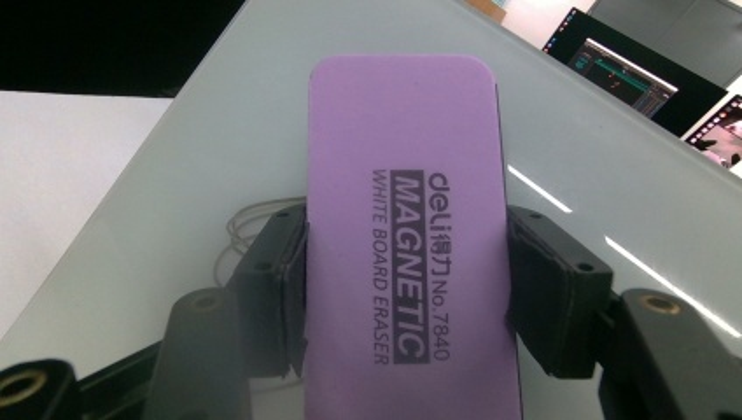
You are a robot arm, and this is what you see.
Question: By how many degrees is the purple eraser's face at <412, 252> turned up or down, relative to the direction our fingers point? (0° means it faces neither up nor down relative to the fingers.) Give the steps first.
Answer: Normal (right, down, forward): x=-0.01, y=-0.11, z=-0.99
Fingers: x=-0.01, y=-0.31, z=0.95
Result: 24° up

